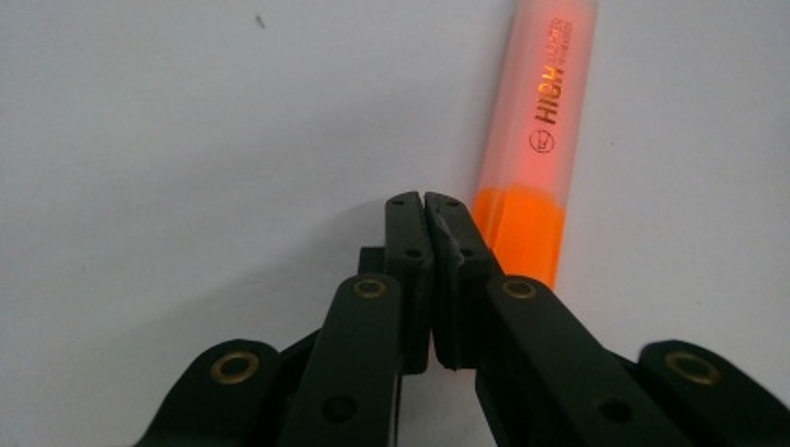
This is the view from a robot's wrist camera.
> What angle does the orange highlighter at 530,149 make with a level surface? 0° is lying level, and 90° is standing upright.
1 degree
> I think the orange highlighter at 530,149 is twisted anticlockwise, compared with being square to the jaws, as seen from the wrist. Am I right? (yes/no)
No
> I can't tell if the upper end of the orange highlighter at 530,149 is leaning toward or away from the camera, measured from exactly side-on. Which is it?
Away
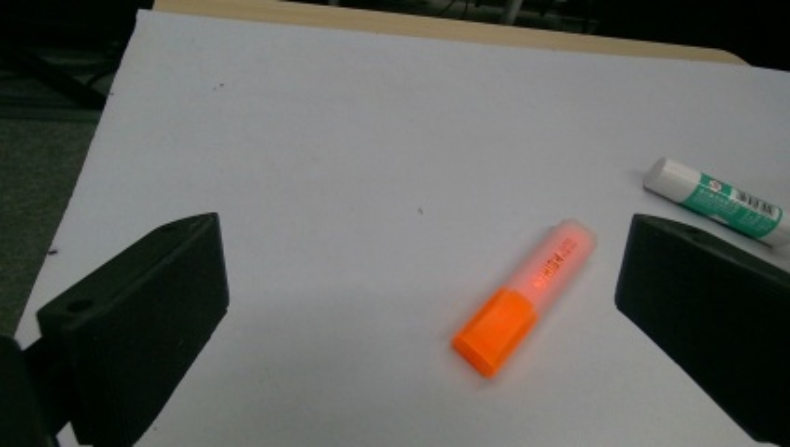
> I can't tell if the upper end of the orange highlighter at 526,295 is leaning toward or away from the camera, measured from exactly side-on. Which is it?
Away
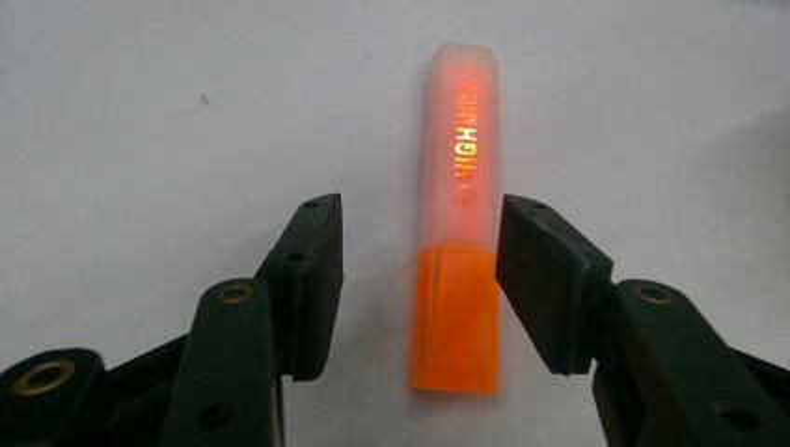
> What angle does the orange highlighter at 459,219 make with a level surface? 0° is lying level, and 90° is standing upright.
3 degrees
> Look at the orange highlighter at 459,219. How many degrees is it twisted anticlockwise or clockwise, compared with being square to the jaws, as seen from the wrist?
Clockwise by 5 degrees
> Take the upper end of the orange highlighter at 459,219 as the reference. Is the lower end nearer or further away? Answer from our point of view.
Nearer
